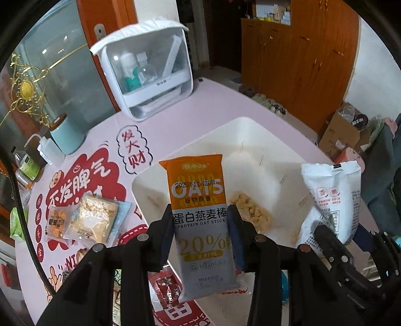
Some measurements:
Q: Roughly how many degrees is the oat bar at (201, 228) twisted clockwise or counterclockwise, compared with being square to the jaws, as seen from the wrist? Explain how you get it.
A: Ends: upper (194, 155); lower (209, 300)
Axis, lower to upper (right, down, forward): (-0.10, -0.95, 0.30)
Fingers: (-0.02, -0.22, 0.98)
Result: counterclockwise by 7°
